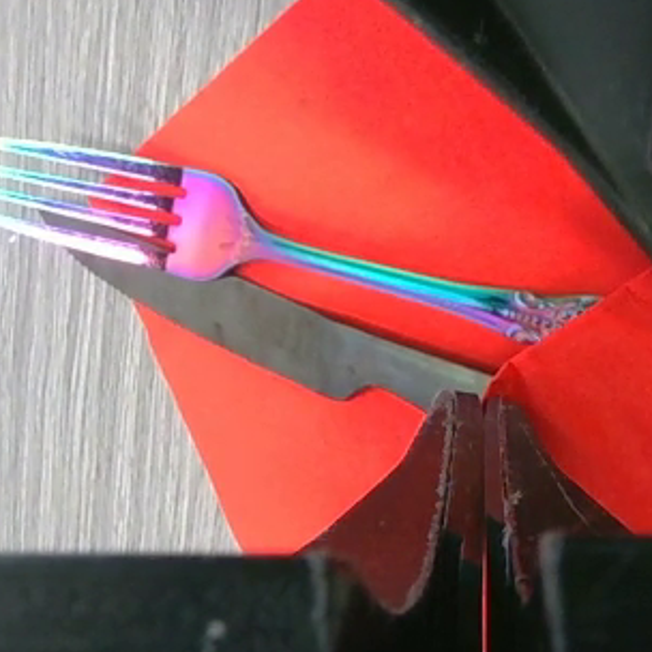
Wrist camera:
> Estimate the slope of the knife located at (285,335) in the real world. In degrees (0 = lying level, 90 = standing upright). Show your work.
Ends: right (481,402); left (68,261)
Axis, left to right (right, down, forward): x=0.74, y=0.24, z=-0.63
Up: x=-0.64, y=0.15, z=-0.75
Result: 2 deg.
